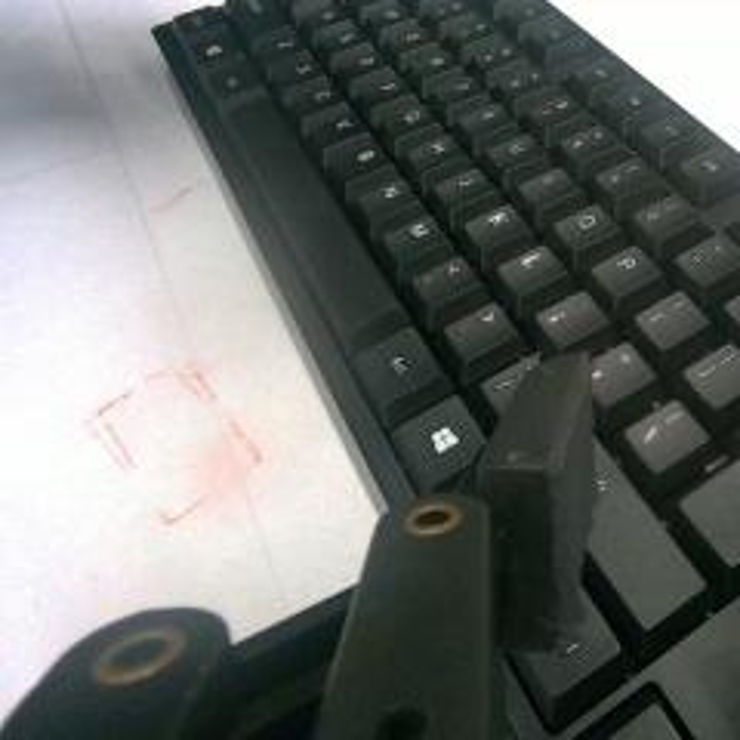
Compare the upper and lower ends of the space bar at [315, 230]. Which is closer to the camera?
The lower end
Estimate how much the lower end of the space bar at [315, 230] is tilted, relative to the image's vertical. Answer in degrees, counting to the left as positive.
-30
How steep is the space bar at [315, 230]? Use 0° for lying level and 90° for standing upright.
0°
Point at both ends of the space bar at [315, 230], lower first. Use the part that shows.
[379, 342] and [243, 102]
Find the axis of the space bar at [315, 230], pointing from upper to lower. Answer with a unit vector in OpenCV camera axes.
(0.34, 0.67, -0.66)
